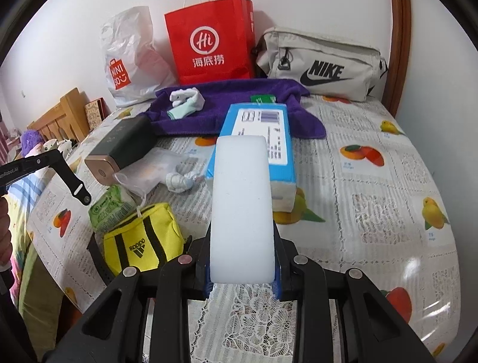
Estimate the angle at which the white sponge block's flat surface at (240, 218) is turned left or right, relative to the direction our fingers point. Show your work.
Normal (right, down, forward): (-0.06, -0.40, -0.91)
Fingers: (0.02, -0.28, 0.96)
Result: Left by 3°.
